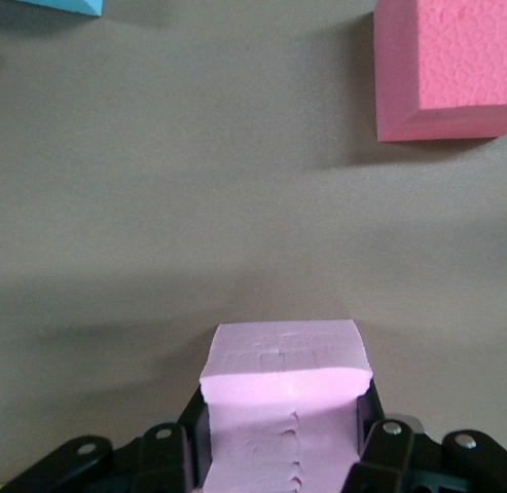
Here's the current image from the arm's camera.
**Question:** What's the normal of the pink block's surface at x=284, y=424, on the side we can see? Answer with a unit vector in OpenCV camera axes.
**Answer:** x=-0.08, y=0.07, z=-0.99

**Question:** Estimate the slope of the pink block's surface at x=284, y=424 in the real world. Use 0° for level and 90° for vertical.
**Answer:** 2°

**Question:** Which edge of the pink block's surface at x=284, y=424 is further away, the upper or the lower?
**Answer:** lower

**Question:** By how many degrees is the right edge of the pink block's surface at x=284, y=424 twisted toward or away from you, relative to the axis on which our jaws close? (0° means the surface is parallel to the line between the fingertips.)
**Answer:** 3° away

